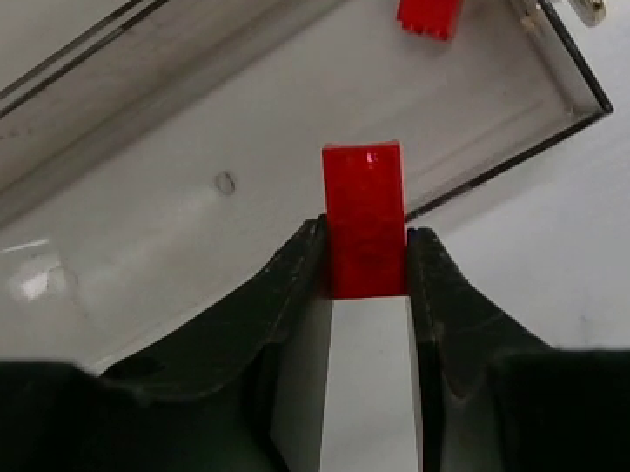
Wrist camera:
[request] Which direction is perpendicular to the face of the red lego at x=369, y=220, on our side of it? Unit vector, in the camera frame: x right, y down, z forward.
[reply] (-0.13, 0.26, -0.96)
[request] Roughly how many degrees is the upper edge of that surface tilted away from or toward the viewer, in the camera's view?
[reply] 14 degrees toward
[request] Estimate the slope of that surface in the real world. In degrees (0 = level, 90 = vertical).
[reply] 11 degrees
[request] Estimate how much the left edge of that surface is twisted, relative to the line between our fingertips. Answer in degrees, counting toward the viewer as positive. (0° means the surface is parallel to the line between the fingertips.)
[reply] -1
